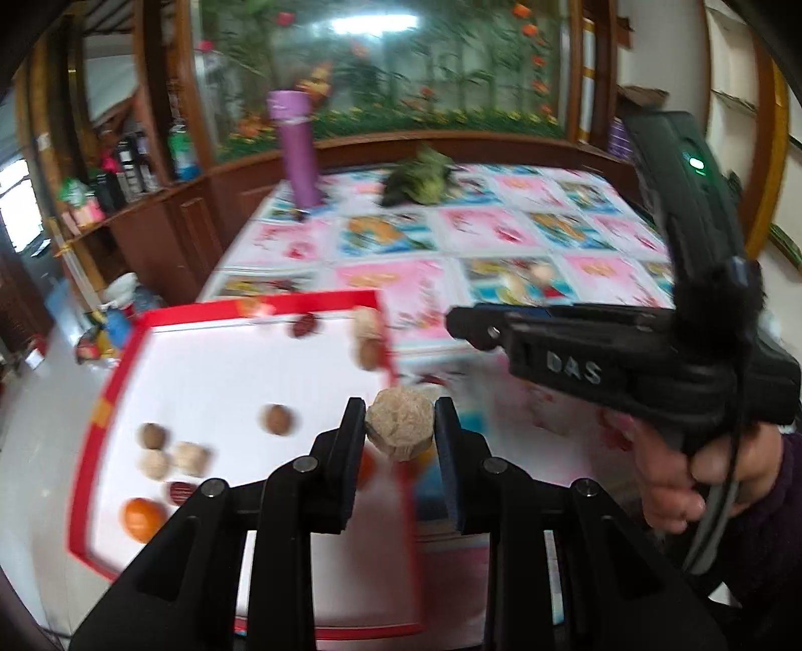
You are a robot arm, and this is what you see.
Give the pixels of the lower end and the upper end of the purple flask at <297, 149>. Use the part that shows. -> <311, 211> and <287, 87>
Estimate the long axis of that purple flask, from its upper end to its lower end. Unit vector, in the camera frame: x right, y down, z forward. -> [0.06, 0.71, 0.70]
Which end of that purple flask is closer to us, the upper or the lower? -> The upper end
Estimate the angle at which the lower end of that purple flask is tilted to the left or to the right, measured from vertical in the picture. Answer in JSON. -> {"direction": "right", "degrees": 11}
